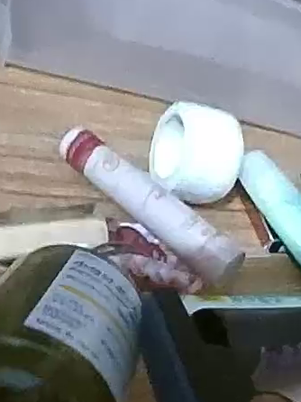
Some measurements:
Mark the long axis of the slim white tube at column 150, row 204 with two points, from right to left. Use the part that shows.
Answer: column 234, row 272 and column 64, row 136
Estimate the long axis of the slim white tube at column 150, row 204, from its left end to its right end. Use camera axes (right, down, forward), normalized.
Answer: [0.70, 0.55, -0.46]
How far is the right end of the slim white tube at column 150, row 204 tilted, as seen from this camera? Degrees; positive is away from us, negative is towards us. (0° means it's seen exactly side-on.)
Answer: -28
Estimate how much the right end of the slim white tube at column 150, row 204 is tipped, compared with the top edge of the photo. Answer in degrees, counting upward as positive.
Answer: -39
